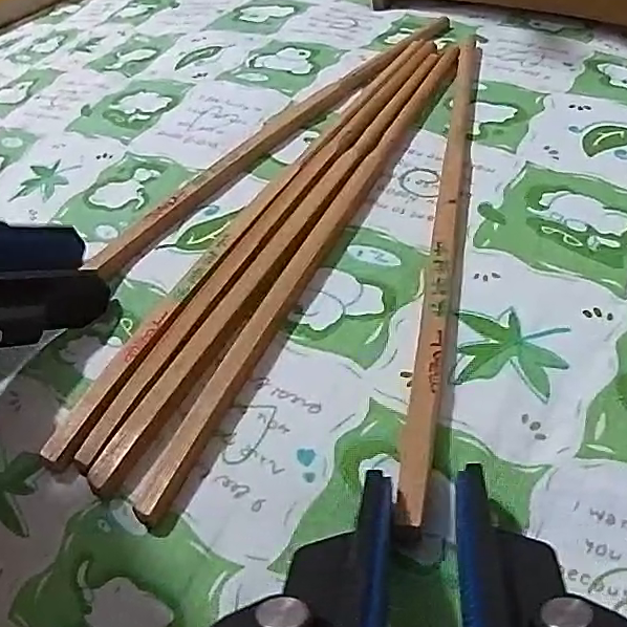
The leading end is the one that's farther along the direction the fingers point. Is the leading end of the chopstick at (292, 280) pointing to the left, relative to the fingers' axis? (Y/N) N
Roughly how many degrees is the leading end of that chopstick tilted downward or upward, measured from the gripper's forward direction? 36 degrees upward
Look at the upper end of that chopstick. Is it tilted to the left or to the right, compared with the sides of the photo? to the right
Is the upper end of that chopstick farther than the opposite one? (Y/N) Y
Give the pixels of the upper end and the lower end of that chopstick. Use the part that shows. (460, 50) and (141, 520)
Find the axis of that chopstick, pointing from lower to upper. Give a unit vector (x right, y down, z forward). (0.45, -0.71, 0.54)
